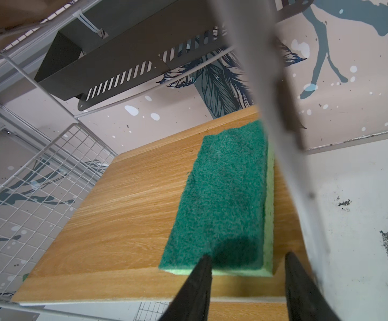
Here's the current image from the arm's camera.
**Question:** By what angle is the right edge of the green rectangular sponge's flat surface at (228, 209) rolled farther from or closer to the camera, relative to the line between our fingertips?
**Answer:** closer by 23°

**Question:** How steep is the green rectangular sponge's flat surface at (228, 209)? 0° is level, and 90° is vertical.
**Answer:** 4°

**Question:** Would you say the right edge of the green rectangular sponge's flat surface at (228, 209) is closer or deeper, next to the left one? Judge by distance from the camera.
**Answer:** closer

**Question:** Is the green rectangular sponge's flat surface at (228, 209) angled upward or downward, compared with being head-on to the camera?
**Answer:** up

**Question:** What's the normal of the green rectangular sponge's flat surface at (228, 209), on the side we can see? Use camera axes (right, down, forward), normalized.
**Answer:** x=-0.57, y=-0.60, z=-0.56

